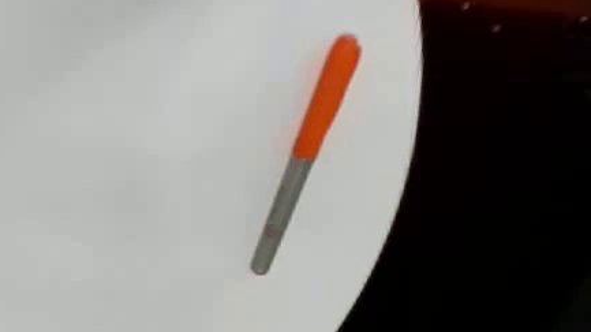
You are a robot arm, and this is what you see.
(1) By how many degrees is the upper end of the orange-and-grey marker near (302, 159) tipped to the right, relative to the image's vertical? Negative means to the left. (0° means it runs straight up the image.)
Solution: 22
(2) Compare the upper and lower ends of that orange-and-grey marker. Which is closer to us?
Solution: the upper end
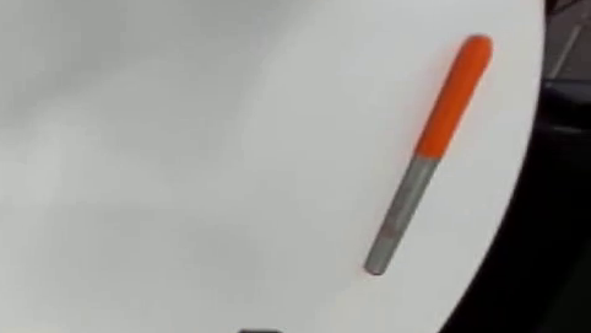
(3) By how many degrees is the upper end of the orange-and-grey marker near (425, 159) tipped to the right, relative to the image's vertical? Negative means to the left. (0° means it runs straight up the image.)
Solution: 26
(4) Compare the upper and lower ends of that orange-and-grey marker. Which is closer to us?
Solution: the upper end
